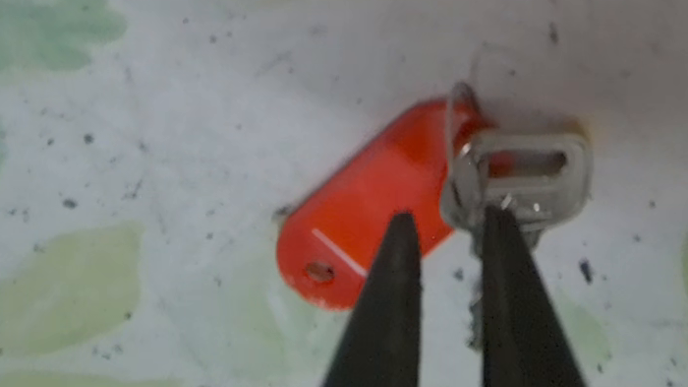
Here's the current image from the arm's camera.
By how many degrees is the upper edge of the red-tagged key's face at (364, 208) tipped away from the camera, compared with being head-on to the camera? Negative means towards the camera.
-42
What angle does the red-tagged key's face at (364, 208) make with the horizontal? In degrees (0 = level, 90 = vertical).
9 deg
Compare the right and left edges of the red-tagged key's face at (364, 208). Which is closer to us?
right
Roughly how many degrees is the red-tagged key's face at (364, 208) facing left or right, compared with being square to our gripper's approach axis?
left by 7 deg
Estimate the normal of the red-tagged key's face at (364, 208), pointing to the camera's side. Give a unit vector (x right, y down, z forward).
[-0.23, 0.64, -0.73]
